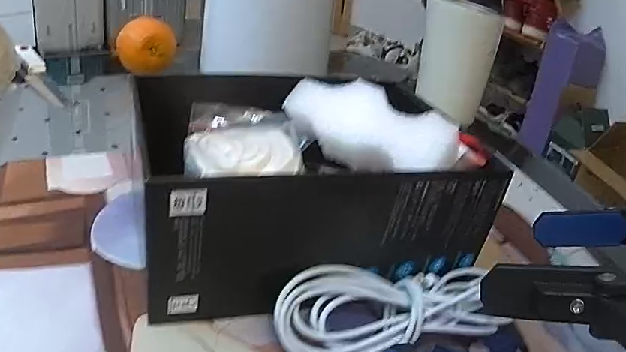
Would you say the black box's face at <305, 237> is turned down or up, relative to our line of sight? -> Down.
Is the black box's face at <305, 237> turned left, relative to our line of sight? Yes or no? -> No.
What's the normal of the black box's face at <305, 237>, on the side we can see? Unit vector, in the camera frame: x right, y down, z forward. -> x=0.37, y=0.51, z=-0.78
